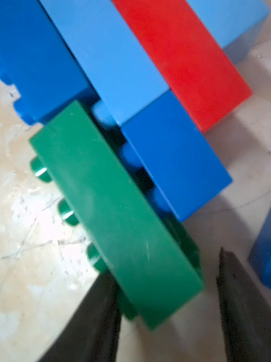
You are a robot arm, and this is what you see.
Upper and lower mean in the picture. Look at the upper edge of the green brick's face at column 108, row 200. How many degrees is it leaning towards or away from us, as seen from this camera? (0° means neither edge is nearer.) towards by 8°
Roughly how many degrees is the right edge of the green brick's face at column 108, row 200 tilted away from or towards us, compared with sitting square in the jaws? towards by 2°
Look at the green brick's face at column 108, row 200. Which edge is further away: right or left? left
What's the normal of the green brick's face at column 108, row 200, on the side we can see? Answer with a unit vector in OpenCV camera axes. (-0.16, 0.07, -0.98)
